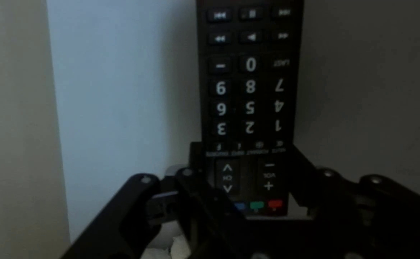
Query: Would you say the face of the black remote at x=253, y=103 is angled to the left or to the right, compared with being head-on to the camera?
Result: To the right
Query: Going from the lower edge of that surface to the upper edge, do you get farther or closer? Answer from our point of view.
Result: Closer
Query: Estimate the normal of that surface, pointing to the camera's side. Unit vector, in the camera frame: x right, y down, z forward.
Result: x=0.08, y=0.31, z=-0.95
